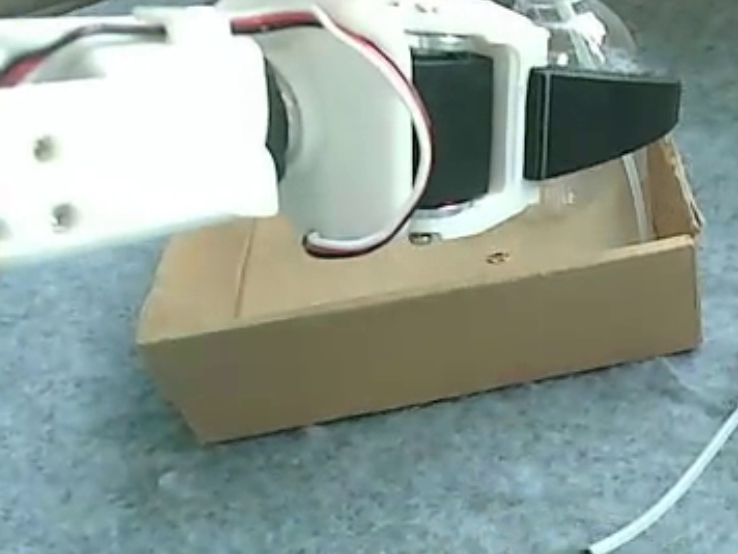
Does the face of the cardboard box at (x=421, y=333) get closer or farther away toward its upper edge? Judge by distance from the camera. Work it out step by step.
Normal (right, down, forward): (-0.02, 0.63, -0.78)
Result: closer
